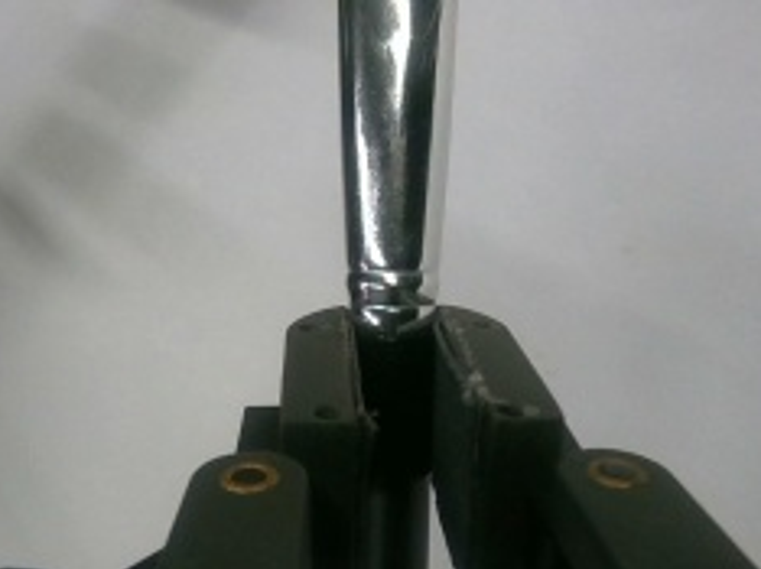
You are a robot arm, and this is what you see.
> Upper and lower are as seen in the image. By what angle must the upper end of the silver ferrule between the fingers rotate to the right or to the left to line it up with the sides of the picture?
0°
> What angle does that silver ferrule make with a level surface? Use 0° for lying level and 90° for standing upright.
29°
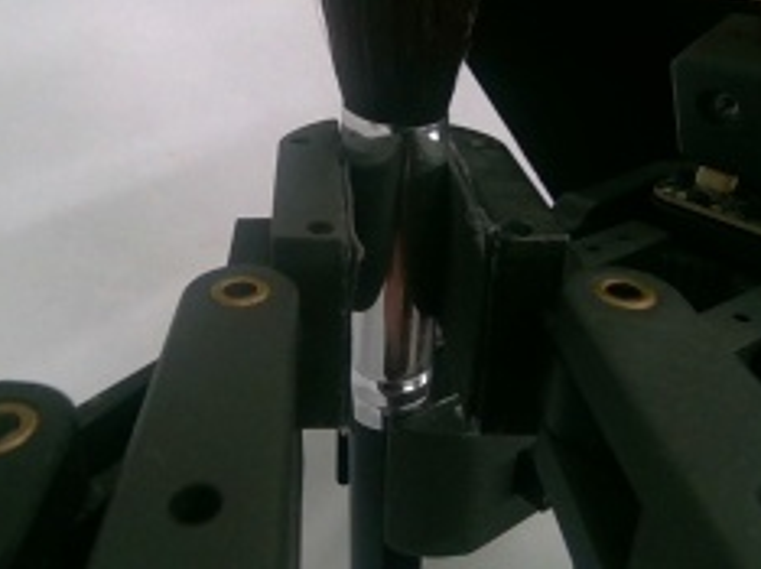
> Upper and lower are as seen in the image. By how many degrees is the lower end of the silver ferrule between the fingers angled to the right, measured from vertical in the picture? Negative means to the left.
-1
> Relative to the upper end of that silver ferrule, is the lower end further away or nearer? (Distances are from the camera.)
Further away
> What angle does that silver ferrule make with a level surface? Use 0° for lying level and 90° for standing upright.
28°
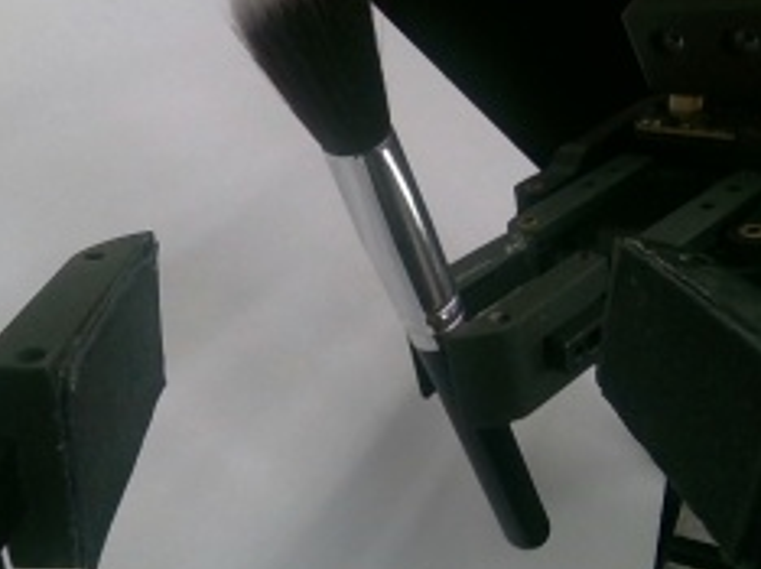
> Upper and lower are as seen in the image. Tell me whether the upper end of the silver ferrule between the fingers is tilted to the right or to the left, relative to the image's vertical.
Left
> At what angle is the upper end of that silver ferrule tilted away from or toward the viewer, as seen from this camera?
Toward by 31°
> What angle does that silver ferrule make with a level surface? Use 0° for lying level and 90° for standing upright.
31°
